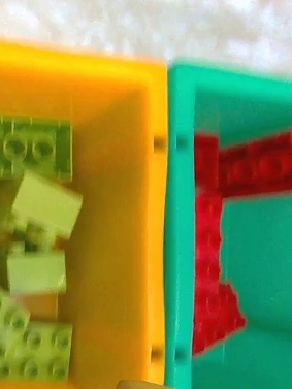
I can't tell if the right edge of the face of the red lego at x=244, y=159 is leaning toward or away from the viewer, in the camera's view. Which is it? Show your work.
Normal (right, down, forward): [-0.69, 0.35, -0.63]
Result: toward the viewer
